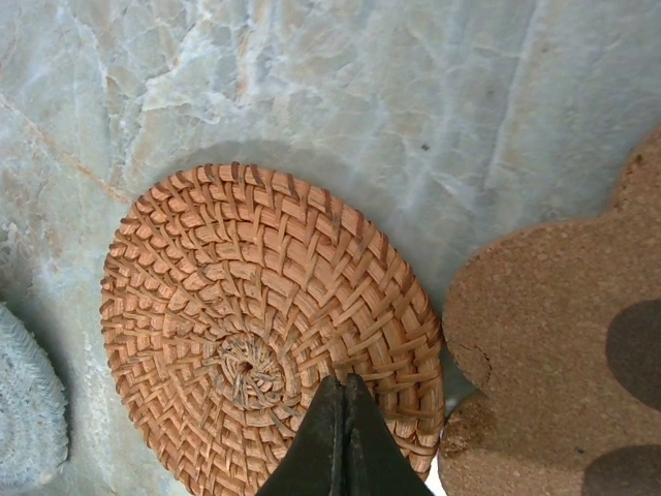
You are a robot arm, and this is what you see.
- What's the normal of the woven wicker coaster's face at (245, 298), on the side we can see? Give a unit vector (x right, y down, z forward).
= [-0.40, 0.20, -0.89]
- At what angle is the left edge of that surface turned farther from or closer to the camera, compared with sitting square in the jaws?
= 22° farther
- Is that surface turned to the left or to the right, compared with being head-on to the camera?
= left
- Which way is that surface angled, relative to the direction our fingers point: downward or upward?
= up
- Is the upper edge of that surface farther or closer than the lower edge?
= closer
